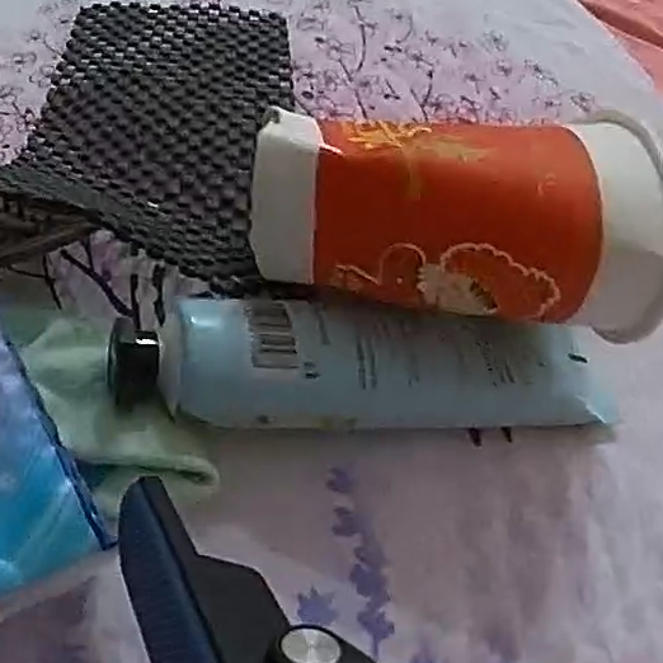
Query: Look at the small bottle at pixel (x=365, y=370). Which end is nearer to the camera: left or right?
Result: The left end.
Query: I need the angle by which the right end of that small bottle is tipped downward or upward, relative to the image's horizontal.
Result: Downward by 3 degrees.
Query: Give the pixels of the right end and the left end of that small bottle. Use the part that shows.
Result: (x=616, y=380) and (x=108, y=357)
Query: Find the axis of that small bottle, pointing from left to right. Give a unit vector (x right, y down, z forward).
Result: (0.92, 0.06, 0.38)
